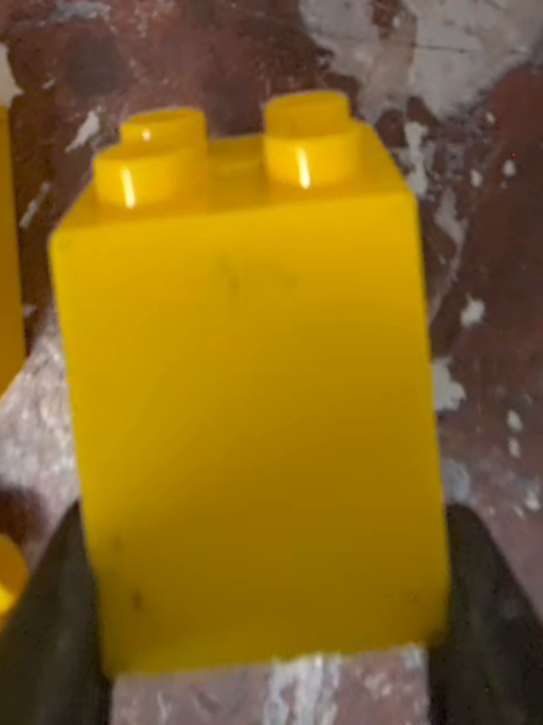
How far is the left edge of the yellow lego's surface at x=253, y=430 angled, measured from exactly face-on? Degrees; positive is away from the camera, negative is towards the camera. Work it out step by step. Normal (right, down, forward): [-0.01, 0.41, -0.91]
Result: 2
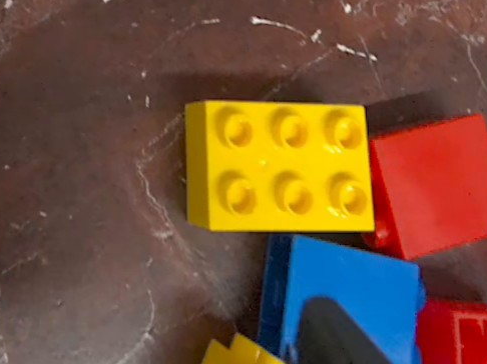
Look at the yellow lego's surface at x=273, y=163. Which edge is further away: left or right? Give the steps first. Normal (right, down, forward): [0.38, 0.02, -0.93]
Result: right
